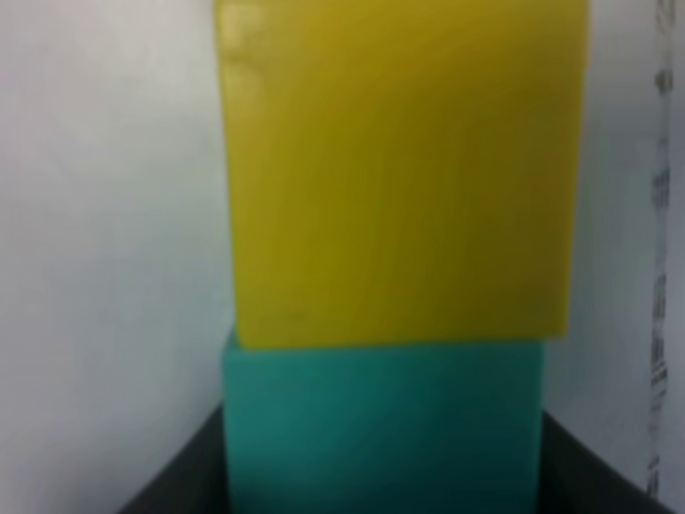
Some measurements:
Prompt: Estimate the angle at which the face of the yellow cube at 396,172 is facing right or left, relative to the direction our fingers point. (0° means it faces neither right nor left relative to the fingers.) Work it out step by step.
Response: Normal (right, down, forward): [0.01, 0.25, -0.97]
Fingers: [-0.01, -0.38, 0.93]
Result: 0 deg

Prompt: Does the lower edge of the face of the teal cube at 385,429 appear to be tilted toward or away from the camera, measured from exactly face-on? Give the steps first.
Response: Normal (right, down, forward): [0.01, 0.25, -0.97]
Result: away

